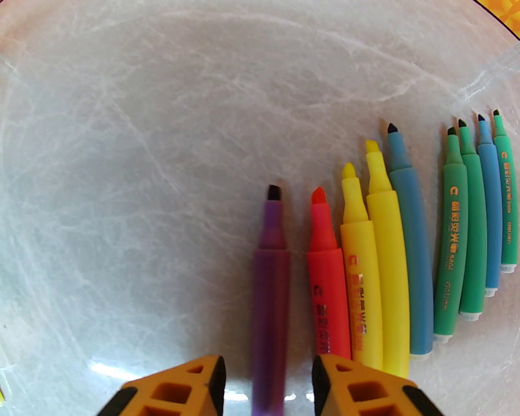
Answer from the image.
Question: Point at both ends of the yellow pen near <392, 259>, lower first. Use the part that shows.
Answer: <395, 379> and <371, 139>

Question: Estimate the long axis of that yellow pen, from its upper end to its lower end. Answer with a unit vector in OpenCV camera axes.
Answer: (0.12, 0.98, -0.16)

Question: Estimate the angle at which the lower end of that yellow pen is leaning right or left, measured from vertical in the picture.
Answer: right by 6 deg

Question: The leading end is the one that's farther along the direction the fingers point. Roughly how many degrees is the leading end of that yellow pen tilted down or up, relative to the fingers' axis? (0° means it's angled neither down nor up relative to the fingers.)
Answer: up by 57 deg

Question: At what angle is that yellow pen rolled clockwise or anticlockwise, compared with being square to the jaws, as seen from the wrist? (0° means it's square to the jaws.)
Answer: anticlockwise by 8 deg

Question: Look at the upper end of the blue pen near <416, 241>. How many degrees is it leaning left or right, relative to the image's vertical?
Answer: left by 7 deg

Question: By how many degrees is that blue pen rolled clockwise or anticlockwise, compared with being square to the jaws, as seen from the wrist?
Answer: anticlockwise by 9 deg

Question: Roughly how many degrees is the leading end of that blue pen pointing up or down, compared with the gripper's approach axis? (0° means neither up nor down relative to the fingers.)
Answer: up by 57 deg

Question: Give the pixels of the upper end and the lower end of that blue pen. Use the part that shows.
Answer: <390, 123> and <421, 360>

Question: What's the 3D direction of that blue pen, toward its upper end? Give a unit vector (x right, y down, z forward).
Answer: (-0.13, -0.98, 0.16)

